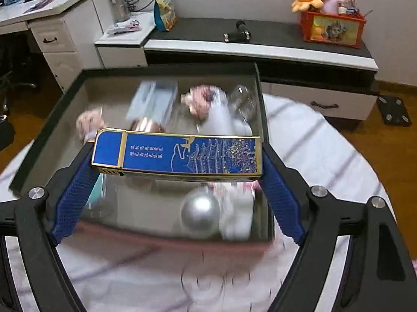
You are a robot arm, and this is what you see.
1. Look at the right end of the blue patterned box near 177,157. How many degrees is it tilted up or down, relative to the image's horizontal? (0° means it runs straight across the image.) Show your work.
Ends: right 262,161; left 93,147
Result: 5 degrees down
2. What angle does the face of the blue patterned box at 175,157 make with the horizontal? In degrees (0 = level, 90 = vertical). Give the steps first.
Normal (right, down, forward): (0.13, -0.35, -0.93)
Up: (-0.05, -0.53, -0.85)
Result: 15 degrees
